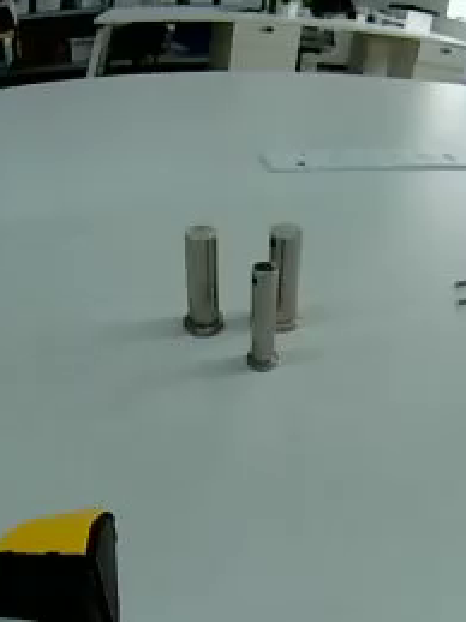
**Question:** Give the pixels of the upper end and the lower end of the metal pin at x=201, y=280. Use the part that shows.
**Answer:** x=200, y=226 and x=205, y=335

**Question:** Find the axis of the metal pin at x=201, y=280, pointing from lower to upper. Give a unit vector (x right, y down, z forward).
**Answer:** x=-0.02, y=-0.82, z=-0.57

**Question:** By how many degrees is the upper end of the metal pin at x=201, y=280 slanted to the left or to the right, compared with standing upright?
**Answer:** left by 1 degree

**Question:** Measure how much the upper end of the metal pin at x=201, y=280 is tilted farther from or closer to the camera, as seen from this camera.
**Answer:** closer by 32 degrees

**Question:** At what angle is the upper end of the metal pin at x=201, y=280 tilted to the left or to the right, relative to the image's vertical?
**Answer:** left by 3 degrees

